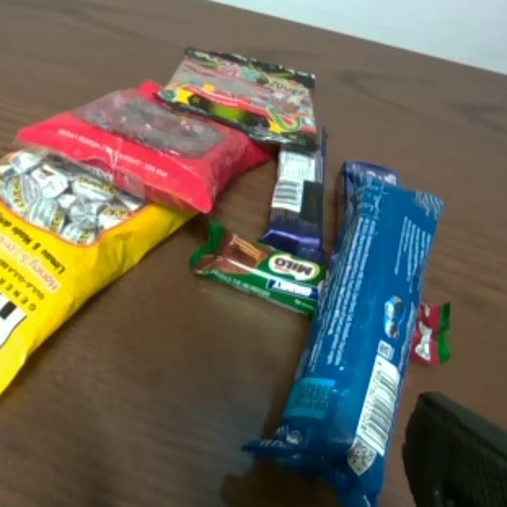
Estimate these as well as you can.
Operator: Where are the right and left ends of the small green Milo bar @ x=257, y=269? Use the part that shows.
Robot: x=321, y=295 and x=195, y=245
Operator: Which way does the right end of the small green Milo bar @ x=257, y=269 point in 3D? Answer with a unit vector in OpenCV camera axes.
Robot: [0.93, 0.37, -0.02]
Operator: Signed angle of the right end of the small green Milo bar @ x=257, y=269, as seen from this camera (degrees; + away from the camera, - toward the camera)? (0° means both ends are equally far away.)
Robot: 0
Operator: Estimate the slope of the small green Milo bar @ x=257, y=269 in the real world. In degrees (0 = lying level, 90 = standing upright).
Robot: 1°
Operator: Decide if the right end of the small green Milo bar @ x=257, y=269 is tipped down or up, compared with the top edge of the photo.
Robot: down
